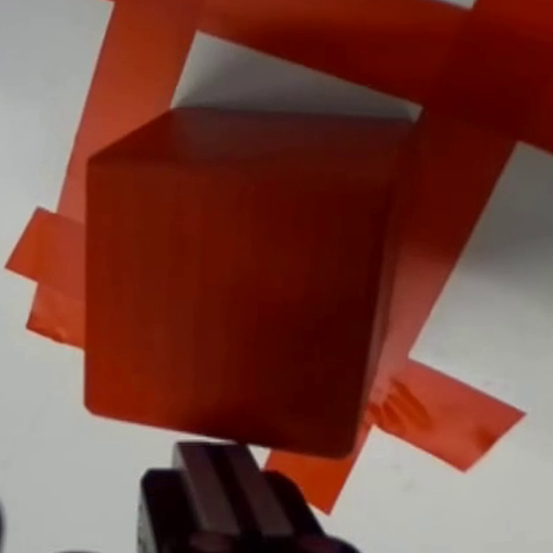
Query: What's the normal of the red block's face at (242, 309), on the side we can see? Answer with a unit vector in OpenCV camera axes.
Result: [-0.17, 0.30, -0.94]
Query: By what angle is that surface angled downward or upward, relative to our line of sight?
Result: Down by 20°.
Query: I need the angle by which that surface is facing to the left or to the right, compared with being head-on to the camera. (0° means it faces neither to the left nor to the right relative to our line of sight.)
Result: Left by 12°.
